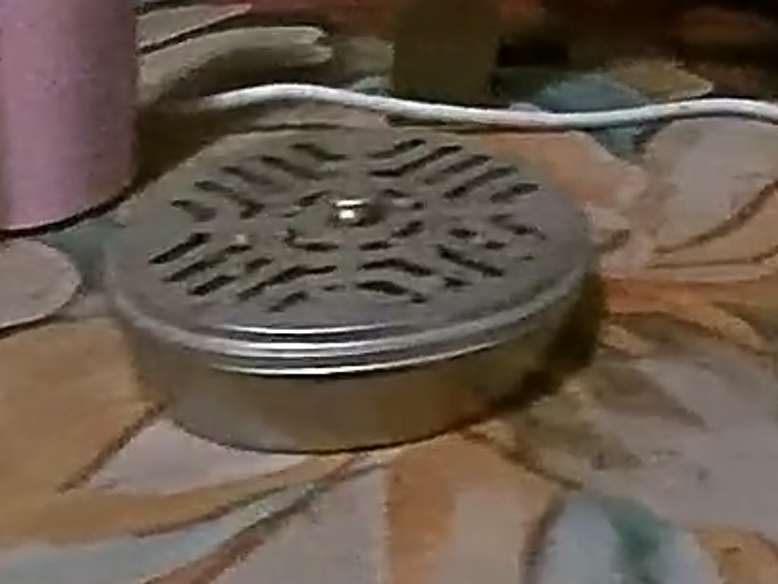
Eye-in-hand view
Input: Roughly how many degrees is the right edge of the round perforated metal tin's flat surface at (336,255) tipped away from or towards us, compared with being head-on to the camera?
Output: Away by 1 degree.
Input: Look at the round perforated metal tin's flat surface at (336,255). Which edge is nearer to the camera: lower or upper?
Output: Lower.
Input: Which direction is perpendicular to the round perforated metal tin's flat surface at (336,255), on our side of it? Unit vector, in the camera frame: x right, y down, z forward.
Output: x=0.04, y=-0.85, z=-0.53
